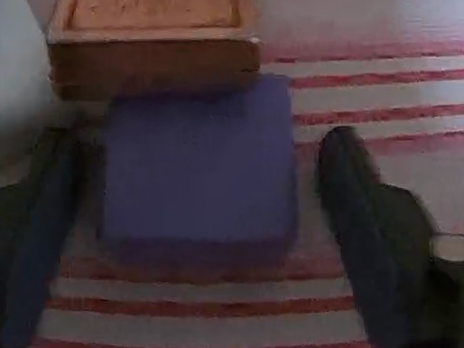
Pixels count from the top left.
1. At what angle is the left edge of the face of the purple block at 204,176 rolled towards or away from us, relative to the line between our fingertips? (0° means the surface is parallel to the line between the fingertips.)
away from us by 2 degrees
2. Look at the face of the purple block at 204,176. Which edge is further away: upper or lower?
the upper edge
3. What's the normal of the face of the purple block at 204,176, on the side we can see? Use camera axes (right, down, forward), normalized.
x=0.02, y=-0.31, z=-0.95
